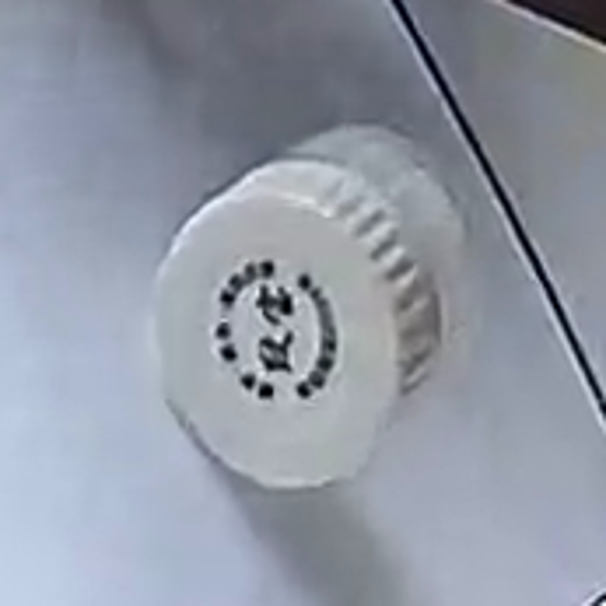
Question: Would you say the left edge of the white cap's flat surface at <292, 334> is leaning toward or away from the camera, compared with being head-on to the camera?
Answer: Away

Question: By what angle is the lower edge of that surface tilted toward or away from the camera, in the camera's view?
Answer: 19 degrees away

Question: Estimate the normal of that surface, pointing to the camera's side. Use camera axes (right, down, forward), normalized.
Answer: [-0.48, 0.27, -0.83]

